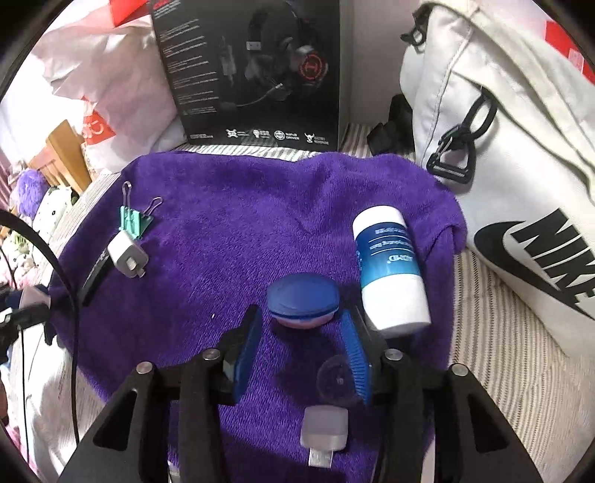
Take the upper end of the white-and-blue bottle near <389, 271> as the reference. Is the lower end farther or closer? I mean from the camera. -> Closer.
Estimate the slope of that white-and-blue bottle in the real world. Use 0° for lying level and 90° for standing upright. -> 3°.
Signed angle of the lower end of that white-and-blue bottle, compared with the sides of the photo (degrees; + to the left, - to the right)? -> -12
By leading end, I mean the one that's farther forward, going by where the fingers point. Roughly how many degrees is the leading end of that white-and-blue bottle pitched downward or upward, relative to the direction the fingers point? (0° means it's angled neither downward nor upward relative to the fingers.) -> 41° up.
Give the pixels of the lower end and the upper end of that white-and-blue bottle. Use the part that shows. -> <401, 336> and <372, 206>
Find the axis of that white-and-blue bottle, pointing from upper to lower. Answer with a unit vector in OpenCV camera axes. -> [-0.01, 0.80, -0.60]
